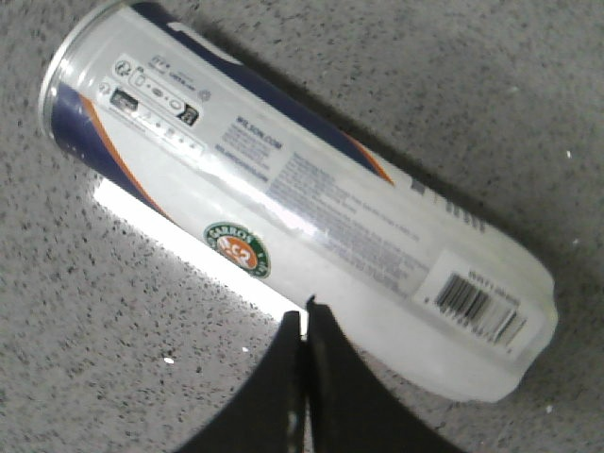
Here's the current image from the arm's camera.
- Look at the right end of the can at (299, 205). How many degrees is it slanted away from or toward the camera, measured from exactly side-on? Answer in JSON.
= {"direction": "toward", "degrees": 4}
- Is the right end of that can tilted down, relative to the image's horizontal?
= yep
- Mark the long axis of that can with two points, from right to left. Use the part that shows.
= (536, 360) and (60, 48)
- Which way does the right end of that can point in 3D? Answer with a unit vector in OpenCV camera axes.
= x=0.84, y=0.55, z=-0.02
